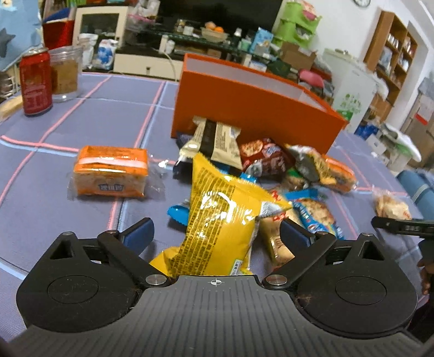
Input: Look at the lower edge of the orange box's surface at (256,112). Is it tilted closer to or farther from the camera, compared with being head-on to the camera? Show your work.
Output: Normal (right, down, forward): (0.11, 0.68, -0.72)
Result: farther
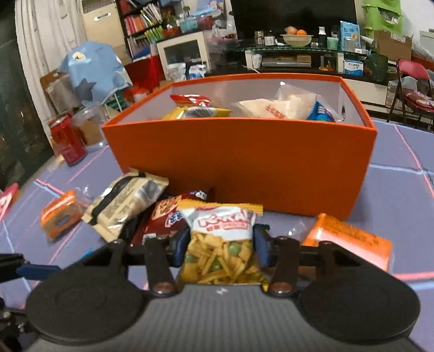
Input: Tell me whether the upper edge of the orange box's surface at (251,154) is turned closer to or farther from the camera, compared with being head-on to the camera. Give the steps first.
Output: Normal (right, down, forward): (-0.36, 0.64, -0.68)
Result: closer
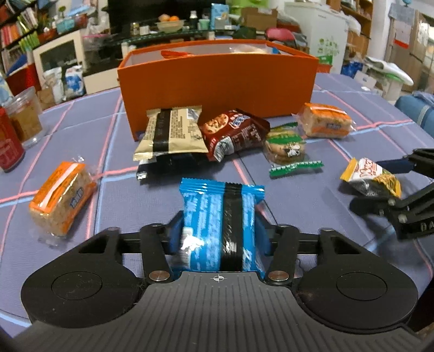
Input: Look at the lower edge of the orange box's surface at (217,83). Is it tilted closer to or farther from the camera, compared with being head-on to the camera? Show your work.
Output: Normal (right, down, forward): (0.29, 0.67, -0.68)
Result: farther
